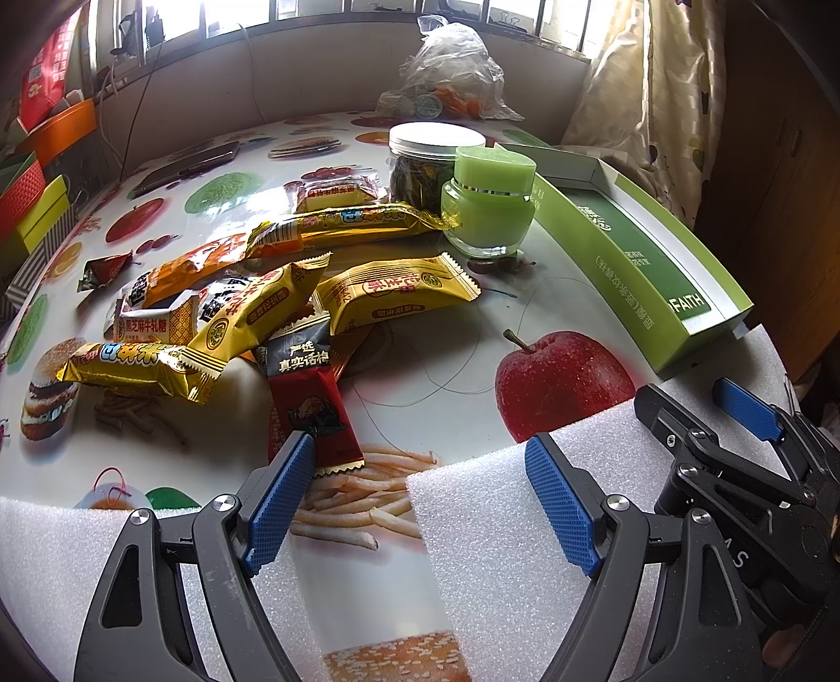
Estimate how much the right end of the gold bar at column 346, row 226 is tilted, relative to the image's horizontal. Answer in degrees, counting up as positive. 7
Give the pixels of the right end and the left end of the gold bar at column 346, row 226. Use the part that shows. column 453, row 219 and column 240, row 244
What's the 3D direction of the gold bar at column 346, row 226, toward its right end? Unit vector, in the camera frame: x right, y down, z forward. [0.98, -0.12, 0.16]
